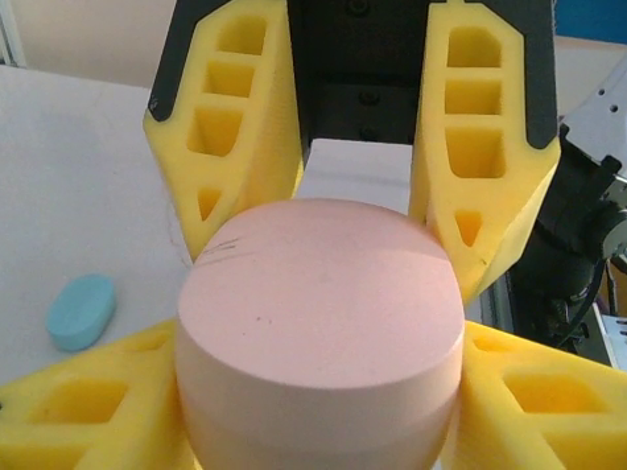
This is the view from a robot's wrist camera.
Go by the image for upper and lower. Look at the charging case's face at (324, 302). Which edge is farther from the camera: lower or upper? Upper
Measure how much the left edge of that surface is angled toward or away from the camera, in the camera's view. 5° toward
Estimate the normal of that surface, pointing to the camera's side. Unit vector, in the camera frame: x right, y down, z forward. x=0.04, y=-0.85, z=-0.53
